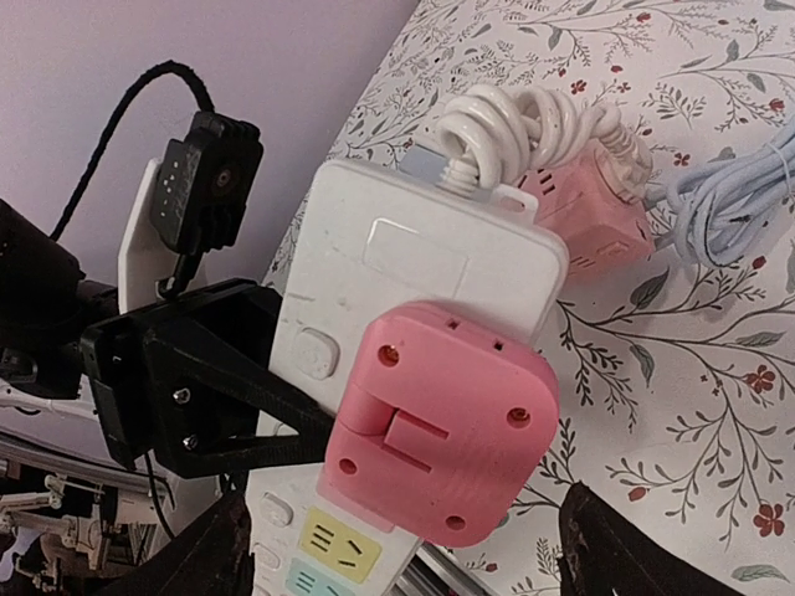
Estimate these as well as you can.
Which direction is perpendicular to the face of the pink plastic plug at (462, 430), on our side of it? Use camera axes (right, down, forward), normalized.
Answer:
[-0.38, 0.18, -0.91]
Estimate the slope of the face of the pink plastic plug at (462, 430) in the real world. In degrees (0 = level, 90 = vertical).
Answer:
38°
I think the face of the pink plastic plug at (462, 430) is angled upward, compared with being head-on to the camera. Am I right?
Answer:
no
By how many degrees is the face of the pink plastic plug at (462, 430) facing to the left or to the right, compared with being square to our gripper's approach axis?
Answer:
23° to the left
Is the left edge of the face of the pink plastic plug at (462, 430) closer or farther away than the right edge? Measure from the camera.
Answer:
farther away
